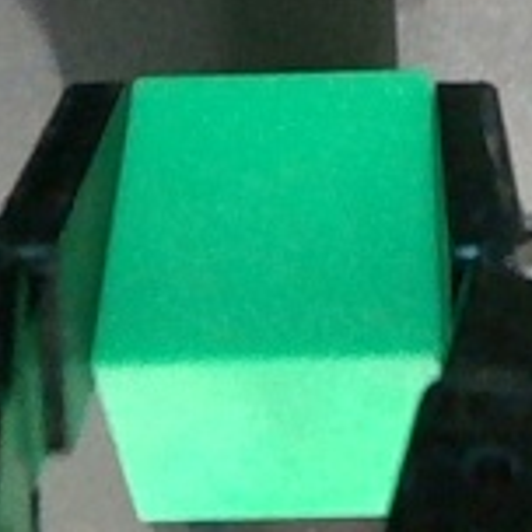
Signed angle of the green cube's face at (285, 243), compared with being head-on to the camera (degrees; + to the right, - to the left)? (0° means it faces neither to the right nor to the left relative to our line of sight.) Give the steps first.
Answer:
Normal (right, down, forward): [-0.07, -0.51, -0.86]
Result: -4
